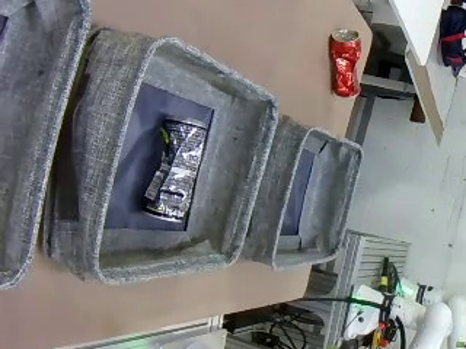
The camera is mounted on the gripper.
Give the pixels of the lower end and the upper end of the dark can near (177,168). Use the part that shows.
(163,219) and (192,119)

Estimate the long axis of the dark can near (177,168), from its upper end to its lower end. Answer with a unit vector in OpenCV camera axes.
[-0.29, 0.96, 0.01]

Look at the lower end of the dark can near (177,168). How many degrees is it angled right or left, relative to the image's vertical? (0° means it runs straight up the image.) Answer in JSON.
{"direction": "left", "degrees": 16}

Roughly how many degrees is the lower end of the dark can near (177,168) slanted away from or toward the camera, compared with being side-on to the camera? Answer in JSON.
{"direction": "away", "degrees": 2}

